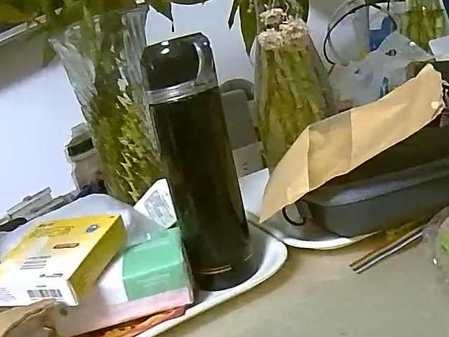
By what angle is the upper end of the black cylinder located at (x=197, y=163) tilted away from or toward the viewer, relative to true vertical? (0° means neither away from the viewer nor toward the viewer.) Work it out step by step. Ends: upper (x=172, y=38); lower (x=228, y=287)
Axis, lower to upper (right, down, forward): (-0.22, -0.95, -0.24)
Up: (-0.26, -0.93, -0.27)
Result: 1° away.
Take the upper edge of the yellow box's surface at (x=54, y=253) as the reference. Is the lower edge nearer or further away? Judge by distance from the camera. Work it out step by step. Normal (right, down, forward): (-0.18, -0.89, -0.41)
Result: Nearer.
